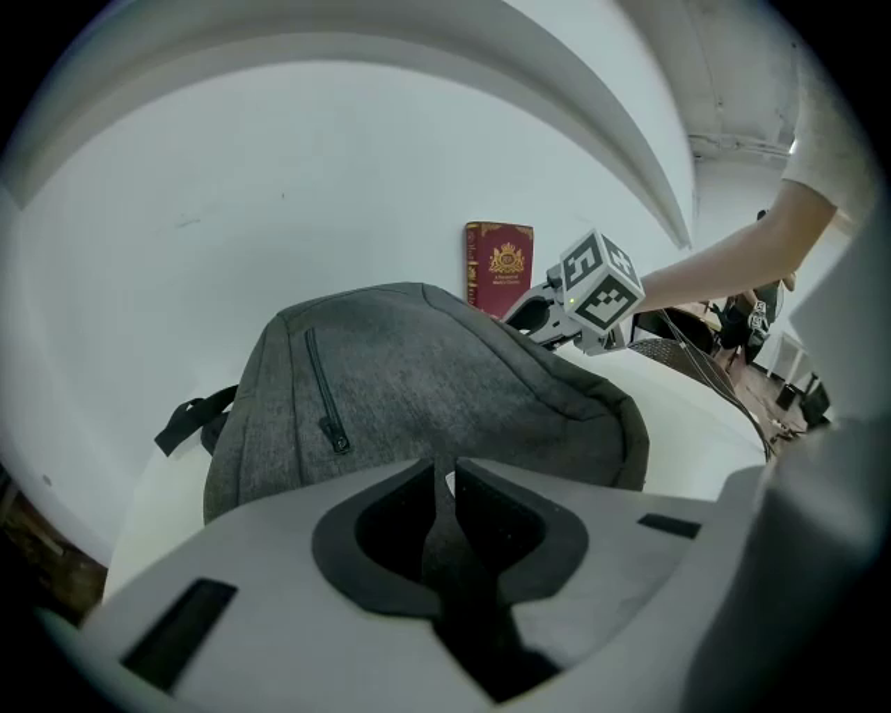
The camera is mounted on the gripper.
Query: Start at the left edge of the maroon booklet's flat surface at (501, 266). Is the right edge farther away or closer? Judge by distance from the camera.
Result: farther away
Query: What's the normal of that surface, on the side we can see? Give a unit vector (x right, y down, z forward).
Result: [0.34, 0.42, -0.84]
